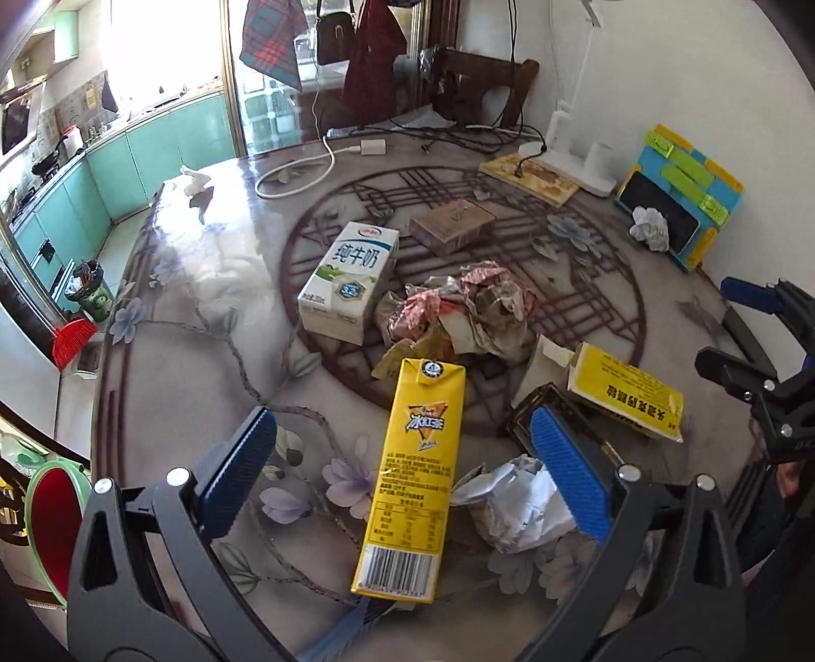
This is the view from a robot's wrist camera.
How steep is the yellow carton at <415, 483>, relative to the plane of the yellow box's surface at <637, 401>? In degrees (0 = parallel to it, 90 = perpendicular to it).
12°
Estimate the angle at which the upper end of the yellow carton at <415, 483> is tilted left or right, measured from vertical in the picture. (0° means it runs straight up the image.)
Right by 10°
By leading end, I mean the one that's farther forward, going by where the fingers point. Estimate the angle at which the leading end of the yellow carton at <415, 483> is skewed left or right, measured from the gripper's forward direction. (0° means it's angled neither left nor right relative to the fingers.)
Right by 12°
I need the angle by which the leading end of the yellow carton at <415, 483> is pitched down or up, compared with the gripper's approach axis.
Up by 35°
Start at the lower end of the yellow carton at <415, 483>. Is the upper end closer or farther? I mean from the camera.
Farther
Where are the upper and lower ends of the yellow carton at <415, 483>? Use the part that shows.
<435, 361> and <392, 601>
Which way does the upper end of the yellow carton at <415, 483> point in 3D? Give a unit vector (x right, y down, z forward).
[0.17, -0.78, 0.60]
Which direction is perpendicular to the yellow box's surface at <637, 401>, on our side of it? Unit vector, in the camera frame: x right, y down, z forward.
[-0.08, -0.44, -0.89]
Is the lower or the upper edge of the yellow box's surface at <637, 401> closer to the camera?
The lower edge
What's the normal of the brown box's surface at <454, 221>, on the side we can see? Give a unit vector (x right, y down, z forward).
[0.04, -0.59, -0.81]
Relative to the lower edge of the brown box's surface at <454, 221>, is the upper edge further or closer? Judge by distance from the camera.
Further
